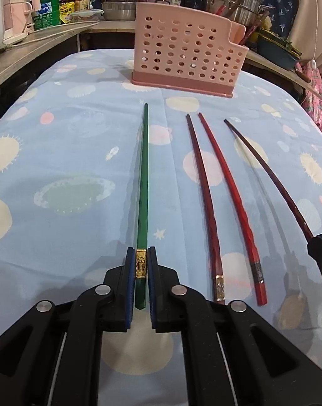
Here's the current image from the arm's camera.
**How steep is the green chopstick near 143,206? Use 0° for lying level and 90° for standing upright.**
5°

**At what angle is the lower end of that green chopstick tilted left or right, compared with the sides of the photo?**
2° left

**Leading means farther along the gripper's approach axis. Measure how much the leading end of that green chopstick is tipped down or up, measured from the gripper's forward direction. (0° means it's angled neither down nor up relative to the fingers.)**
40° up

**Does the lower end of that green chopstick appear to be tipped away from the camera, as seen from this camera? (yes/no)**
no

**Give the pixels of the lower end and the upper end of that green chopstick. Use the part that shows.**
140,309 and 145,103

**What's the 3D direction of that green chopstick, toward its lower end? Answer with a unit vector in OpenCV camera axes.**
[0.03, 0.82, -0.57]

